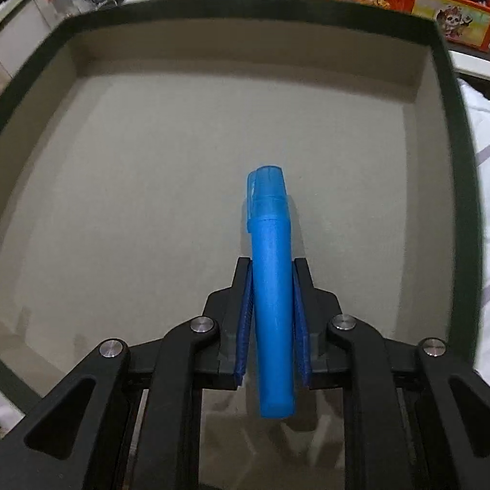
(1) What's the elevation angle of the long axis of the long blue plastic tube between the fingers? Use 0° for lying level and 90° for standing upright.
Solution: 1 degree
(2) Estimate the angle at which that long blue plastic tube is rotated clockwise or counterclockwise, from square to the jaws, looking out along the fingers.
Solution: counterclockwise by 3 degrees
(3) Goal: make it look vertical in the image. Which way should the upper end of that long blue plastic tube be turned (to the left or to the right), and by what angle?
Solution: turn it to the right by 3 degrees
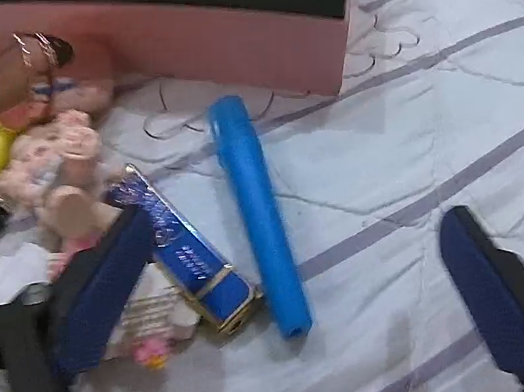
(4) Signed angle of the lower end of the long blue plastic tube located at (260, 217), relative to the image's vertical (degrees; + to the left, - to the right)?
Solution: -18
